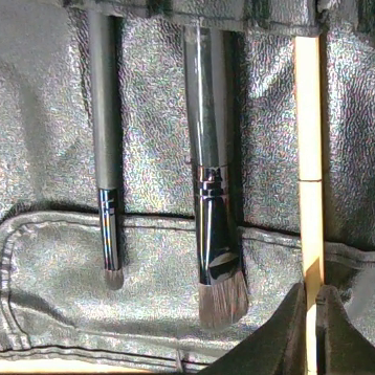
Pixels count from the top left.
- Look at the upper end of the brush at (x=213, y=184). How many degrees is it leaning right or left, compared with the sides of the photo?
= Left by 4 deg
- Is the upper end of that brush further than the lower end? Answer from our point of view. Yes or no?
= No
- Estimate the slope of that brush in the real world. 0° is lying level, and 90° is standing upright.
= 4 deg
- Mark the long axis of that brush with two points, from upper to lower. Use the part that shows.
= (x=203, y=27) and (x=222, y=329)
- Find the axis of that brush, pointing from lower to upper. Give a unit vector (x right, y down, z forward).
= (-0.07, -0.92, -0.40)
